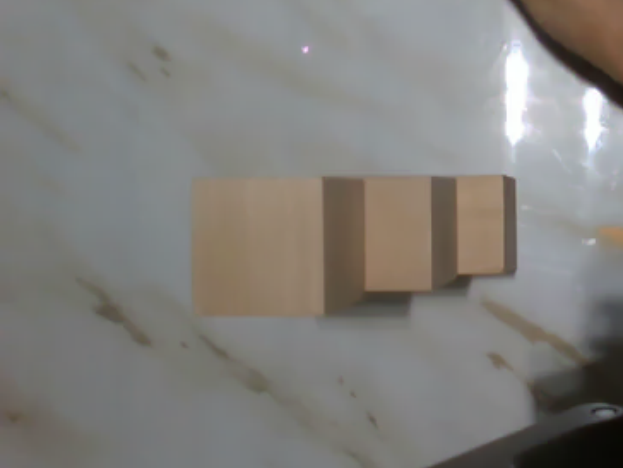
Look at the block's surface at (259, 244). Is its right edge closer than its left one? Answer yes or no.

yes

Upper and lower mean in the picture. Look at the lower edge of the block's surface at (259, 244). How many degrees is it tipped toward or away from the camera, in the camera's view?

away by 1°

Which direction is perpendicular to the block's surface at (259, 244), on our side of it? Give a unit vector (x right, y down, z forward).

[-0.33, 0.01, -0.94]

